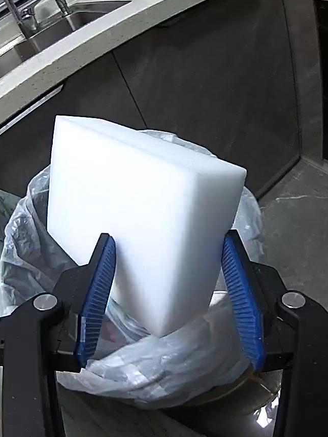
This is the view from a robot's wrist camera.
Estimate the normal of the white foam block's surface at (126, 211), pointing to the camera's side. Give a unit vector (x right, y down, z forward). x=-0.68, y=0.14, z=-0.72
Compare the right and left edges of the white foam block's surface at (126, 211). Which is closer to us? Right.
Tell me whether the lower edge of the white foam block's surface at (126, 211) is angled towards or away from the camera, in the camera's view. Away.
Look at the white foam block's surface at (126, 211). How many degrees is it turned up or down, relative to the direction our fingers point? Up by 14°.
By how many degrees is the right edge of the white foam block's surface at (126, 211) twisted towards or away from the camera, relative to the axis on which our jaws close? Towards by 42°.
